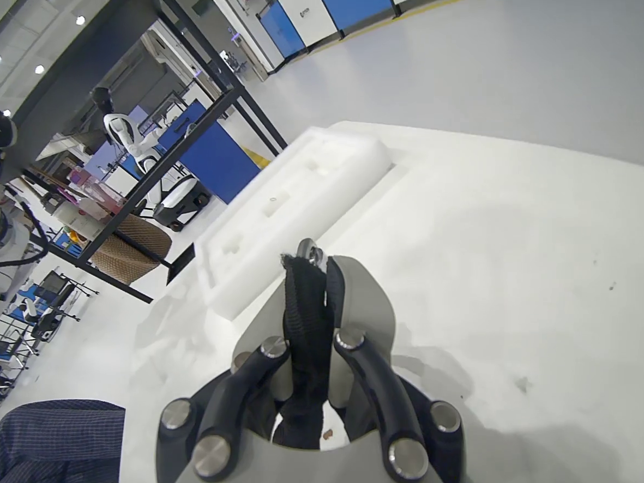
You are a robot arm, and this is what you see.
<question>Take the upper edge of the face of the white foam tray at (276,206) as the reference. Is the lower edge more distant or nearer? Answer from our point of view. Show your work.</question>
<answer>Normal (right, down, forward): x=-0.55, y=-0.60, z=-0.58
Result: Nearer.</answer>
